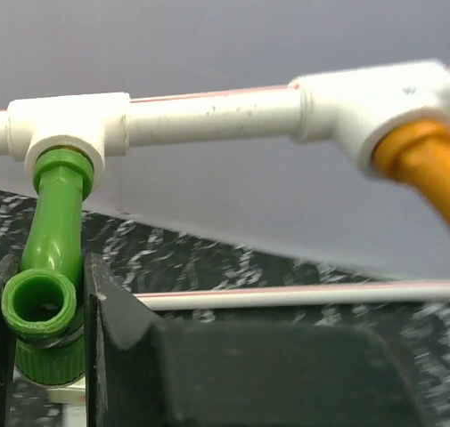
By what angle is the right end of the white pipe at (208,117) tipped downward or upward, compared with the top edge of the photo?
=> upward by 5°
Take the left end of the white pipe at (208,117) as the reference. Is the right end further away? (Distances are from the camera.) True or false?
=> true
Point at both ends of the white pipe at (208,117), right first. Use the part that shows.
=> (300,109) and (128,125)
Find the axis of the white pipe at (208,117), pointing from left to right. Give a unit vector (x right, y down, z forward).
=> [0.96, -0.07, 0.27]
